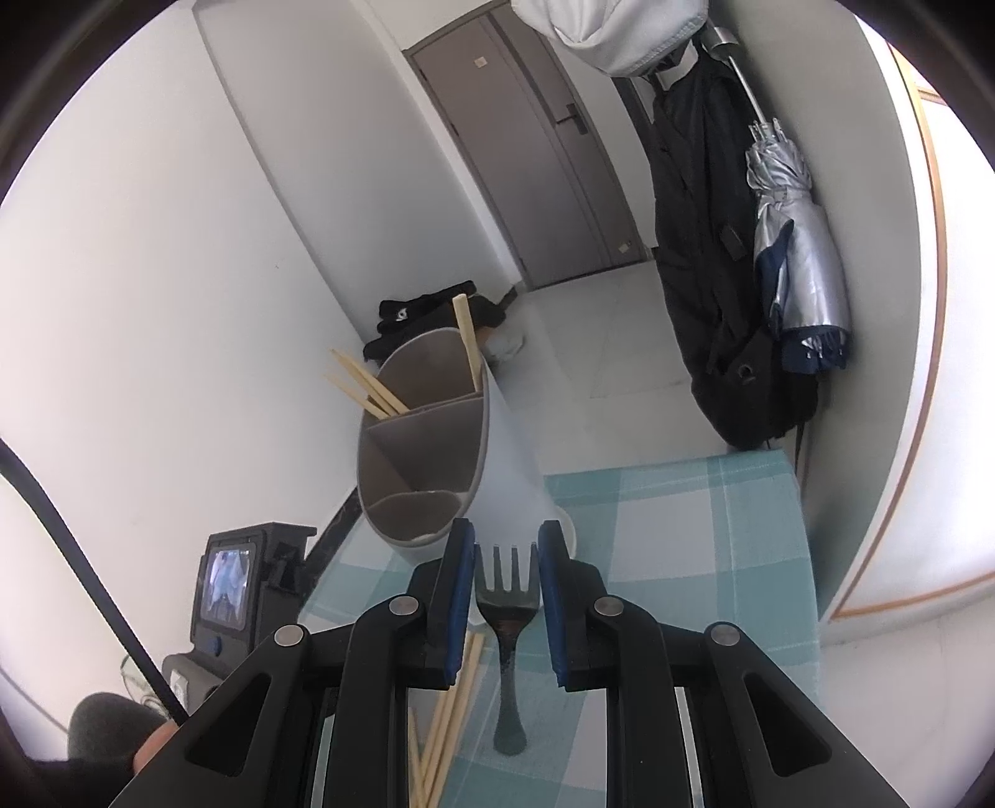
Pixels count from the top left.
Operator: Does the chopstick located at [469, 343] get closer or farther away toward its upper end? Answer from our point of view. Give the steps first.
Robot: Ends: upper [458, 294]; lower [480, 391]
Axis, lower to upper (right, down, forward): x=-0.16, y=-0.78, z=-0.60
Result: Closer.
